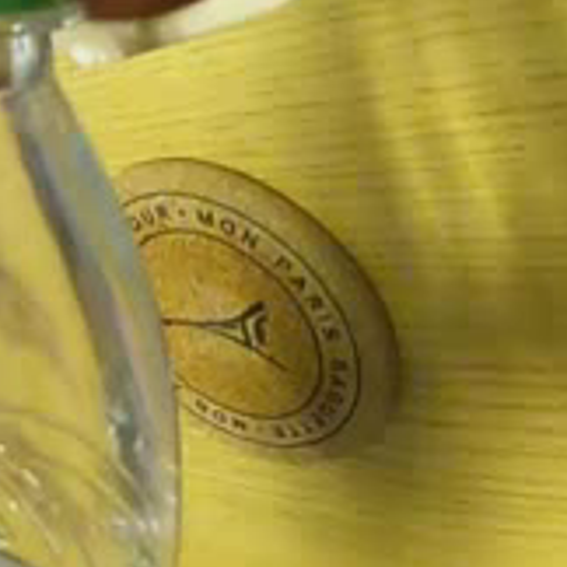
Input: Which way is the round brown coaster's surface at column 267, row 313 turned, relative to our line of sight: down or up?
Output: down
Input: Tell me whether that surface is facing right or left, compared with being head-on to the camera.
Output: left
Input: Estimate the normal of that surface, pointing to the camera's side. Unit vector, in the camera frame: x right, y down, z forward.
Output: x=-0.58, y=0.47, z=-0.66
